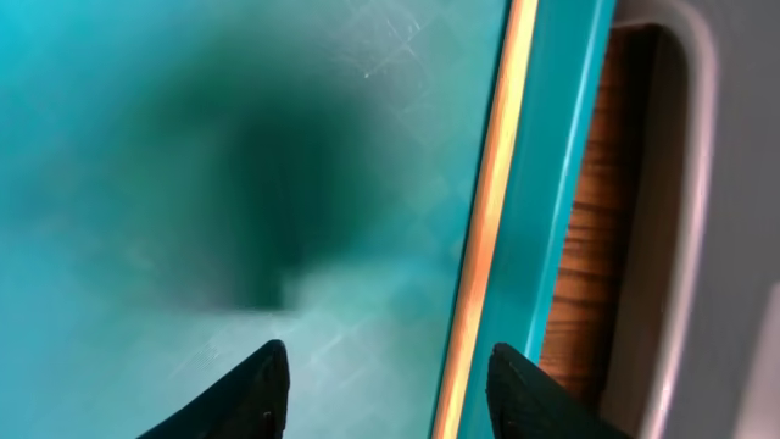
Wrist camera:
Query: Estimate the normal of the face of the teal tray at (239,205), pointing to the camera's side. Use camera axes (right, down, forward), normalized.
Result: x=0.16, y=0.24, z=-0.96
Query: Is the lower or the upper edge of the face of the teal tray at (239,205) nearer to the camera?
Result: Upper
